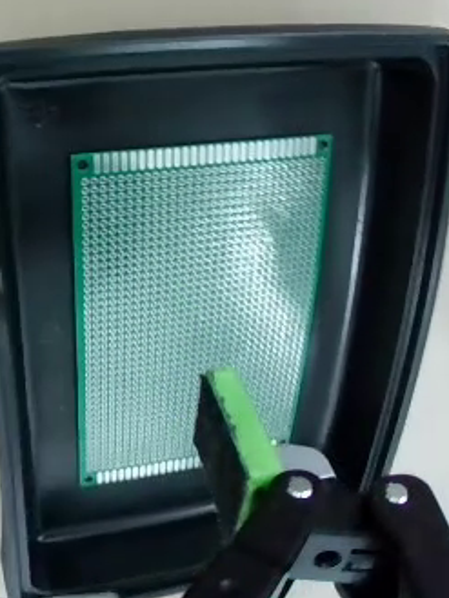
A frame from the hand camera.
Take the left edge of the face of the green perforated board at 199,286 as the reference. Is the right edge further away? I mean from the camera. Yes
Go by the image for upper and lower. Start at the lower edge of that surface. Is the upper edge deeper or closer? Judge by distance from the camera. Closer
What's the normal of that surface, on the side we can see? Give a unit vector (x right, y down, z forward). [0.37, 0.47, -0.80]
